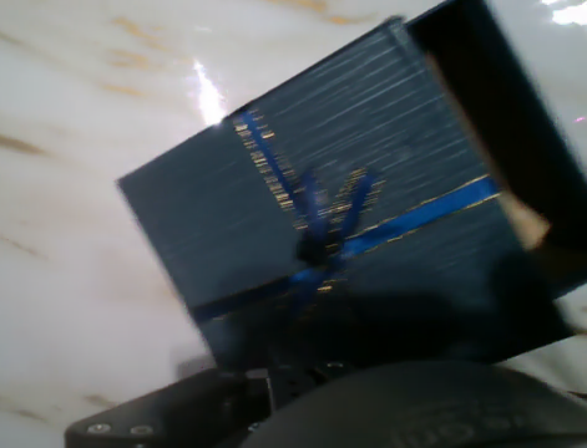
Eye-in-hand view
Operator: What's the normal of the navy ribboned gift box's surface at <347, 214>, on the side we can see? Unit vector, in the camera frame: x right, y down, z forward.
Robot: x=-0.09, y=0.15, z=-0.98
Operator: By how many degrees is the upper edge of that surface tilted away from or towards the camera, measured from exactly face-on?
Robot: towards by 8°
